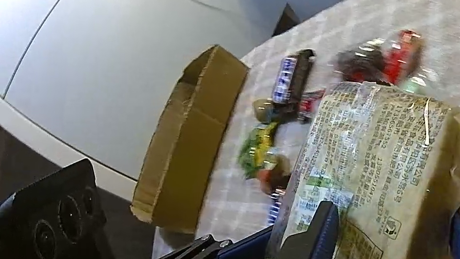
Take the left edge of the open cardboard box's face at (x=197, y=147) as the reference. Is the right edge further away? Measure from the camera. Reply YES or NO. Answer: YES
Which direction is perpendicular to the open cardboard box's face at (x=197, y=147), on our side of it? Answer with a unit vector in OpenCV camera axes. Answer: [0.53, -0.08, -0.85]
